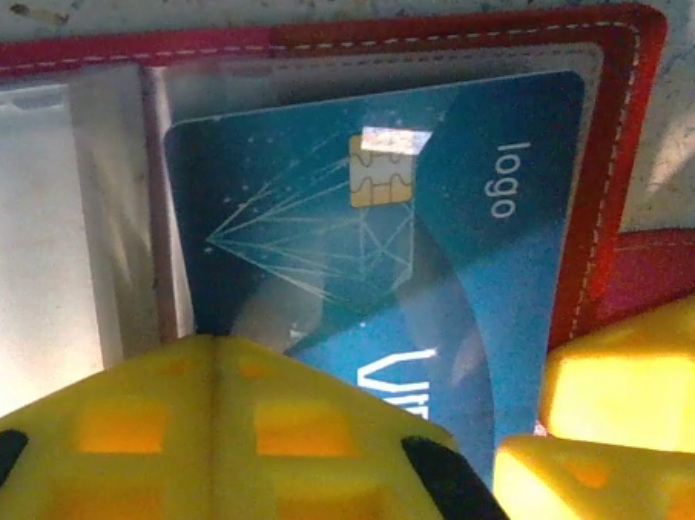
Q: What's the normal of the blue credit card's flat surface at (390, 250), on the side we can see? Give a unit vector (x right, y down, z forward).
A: [0.31, 0.55, -0.77]
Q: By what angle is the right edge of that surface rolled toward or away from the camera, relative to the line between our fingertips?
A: Away from the camera by 7°
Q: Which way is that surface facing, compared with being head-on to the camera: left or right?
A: Right
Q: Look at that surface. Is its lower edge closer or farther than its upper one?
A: Farther
